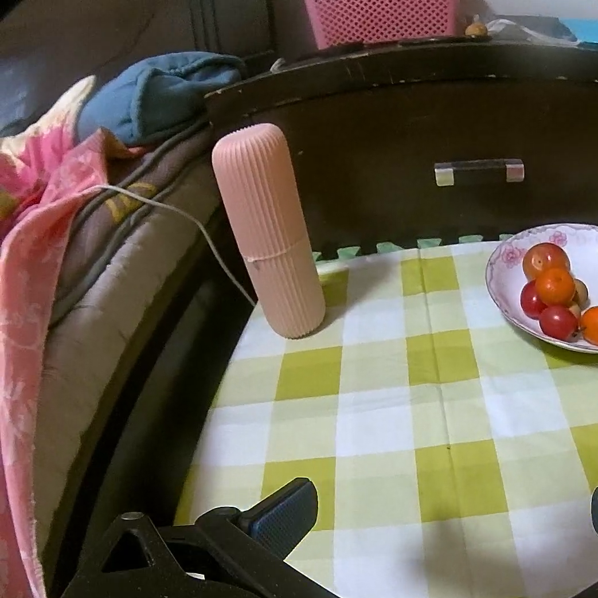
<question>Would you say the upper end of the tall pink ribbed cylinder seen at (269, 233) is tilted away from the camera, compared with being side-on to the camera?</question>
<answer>No.</answer>
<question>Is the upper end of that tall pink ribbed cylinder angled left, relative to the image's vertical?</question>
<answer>Yes.</answer>
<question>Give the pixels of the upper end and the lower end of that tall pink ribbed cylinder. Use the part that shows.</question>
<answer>(239, 129) and (306, 336)</answer>
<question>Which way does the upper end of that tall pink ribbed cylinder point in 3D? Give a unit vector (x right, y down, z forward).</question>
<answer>[-0.29, -0.78, -0.56]</answer>
